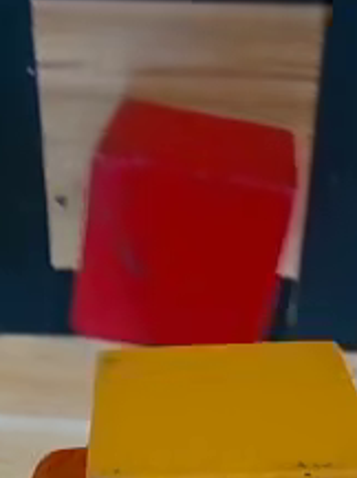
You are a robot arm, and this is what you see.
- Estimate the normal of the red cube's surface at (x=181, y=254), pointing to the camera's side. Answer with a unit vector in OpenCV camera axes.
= [-0.12, 0.43, -0.89]
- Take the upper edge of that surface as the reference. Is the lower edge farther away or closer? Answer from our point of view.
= farther away
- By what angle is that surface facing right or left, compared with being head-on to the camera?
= 7° left
